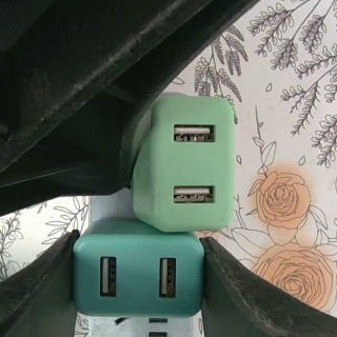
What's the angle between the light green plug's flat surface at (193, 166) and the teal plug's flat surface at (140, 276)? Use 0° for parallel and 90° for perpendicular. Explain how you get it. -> Normal (right, down, forward): [0.15, -0.04, -0.99]
Other normal: [0.07, -0.02, -1.00]
Result: 5°
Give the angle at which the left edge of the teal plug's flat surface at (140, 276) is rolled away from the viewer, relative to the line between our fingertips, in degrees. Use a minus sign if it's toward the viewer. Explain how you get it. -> Normal (right, down, forward): [0.07, -0.02, -1.00]
Line between the fingertips: [1.00, 0.01, 0.05]
Result: -1
